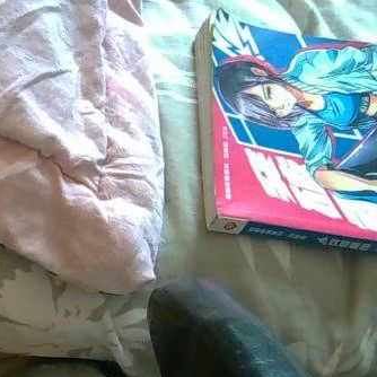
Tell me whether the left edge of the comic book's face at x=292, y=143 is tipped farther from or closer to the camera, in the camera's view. Closer
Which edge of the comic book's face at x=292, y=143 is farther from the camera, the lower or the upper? Upper
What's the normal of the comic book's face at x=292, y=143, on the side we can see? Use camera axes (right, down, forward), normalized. x=0.42, y=-0.49, z=-0.76
